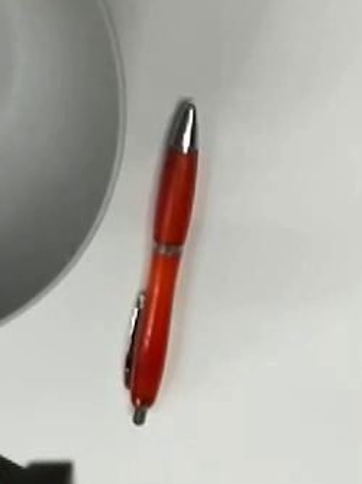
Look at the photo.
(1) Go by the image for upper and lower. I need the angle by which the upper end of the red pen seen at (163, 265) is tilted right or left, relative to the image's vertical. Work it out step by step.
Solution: Ends: upper (194, 100); lower (133, 424)
Result: Right by 11°
